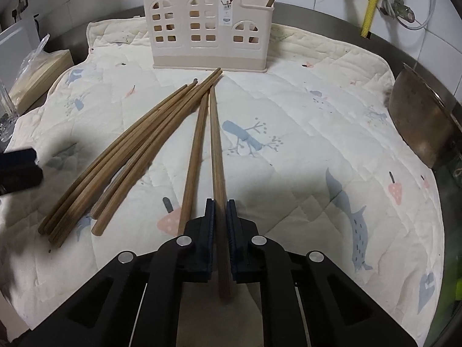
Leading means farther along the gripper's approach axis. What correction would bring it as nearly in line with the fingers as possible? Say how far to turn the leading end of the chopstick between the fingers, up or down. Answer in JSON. {"turn": "down", "degrees": 36}
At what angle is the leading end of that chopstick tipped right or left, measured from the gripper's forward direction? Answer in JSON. {"direction": "left", "degrees": 4}
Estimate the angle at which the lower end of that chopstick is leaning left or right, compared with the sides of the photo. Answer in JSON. {"direction": "right", "degrees": 4}
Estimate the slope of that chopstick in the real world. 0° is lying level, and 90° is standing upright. 0°.
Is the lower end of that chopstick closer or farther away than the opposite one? Closer.
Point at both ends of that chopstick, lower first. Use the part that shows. (225, 299) and (212, 86)
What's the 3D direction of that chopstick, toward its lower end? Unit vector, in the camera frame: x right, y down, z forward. x=0.09, y=0.82, z=-0.56
